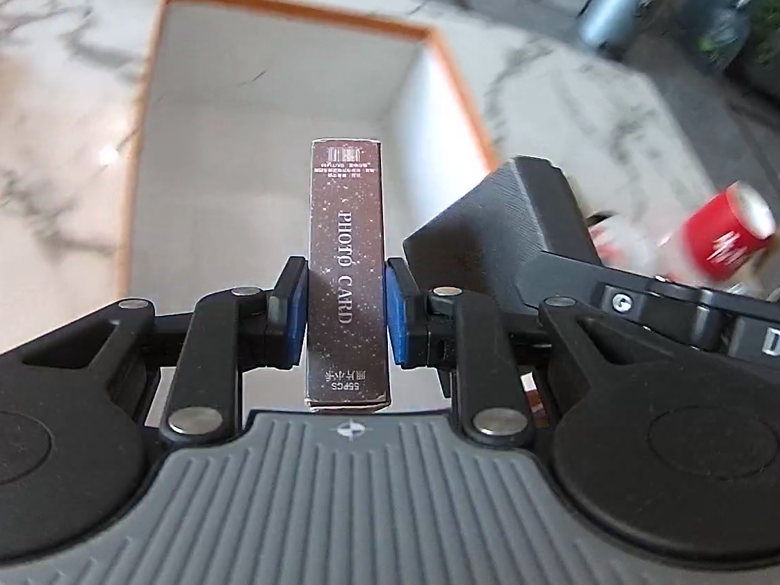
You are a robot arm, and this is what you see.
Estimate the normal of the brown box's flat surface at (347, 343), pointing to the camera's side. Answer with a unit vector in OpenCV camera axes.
[0.06, -0.21, -0.98]
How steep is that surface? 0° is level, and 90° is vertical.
24°
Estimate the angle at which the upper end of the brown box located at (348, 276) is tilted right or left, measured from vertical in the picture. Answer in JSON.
{"direction": "none", "degrees": 0}
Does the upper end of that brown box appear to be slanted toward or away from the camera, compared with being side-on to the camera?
away
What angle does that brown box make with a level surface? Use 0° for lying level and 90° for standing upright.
11°
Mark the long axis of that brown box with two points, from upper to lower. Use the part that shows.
(348, 139) and (347, 412)
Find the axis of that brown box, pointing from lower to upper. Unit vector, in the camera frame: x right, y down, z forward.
[-0.03, -0.96, 0.28]
